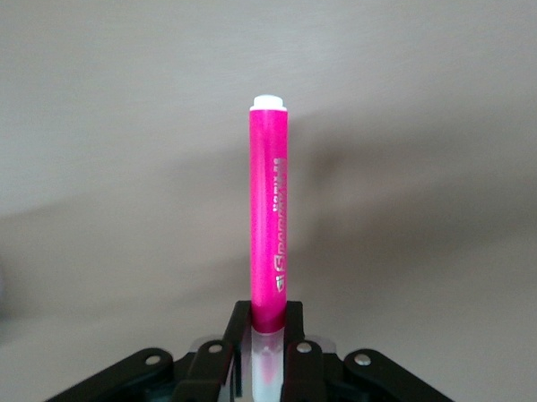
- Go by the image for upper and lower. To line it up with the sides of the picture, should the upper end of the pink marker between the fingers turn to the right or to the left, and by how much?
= 0 degrees
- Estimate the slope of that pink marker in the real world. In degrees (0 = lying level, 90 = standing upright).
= 5 degrees
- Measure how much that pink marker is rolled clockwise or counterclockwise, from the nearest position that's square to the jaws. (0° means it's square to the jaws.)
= 2 degrees CW
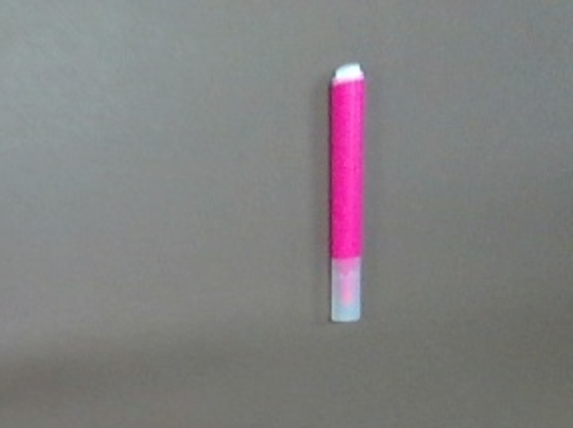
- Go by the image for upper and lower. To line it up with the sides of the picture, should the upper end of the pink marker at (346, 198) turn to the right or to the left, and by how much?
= turn it 1 degree left
